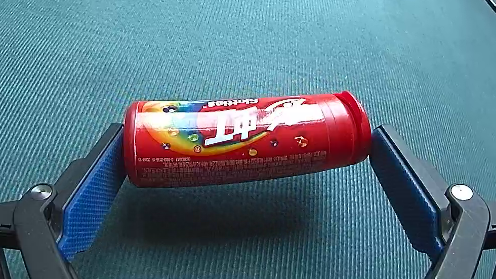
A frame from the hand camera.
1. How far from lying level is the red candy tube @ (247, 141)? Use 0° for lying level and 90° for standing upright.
6 deg
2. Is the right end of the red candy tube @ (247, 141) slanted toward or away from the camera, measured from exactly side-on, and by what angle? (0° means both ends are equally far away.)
13 deg away
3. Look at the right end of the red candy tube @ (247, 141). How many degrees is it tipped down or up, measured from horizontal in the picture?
5 deg up
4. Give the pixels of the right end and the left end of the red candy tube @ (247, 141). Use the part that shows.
(370, 124) and (123, 147)
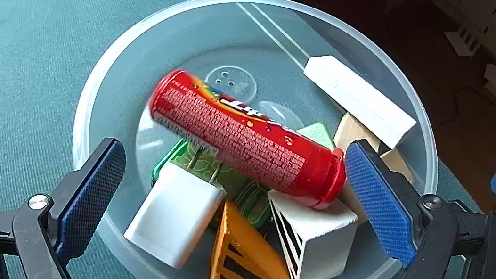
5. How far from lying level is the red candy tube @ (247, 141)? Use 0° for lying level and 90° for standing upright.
5 deg
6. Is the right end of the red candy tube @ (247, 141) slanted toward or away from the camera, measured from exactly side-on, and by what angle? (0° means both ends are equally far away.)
0 deg
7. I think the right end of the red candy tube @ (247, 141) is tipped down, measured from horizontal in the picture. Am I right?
yes
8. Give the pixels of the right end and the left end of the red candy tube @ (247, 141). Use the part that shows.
(341, 190) and (156, 86)
